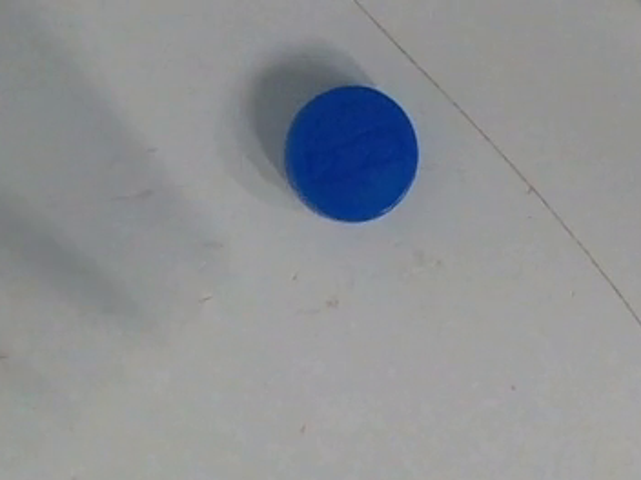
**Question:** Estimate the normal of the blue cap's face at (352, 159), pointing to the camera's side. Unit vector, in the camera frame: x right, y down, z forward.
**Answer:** x=0.01, y=0.16, z=-0.99

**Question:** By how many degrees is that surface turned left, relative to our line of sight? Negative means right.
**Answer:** -3

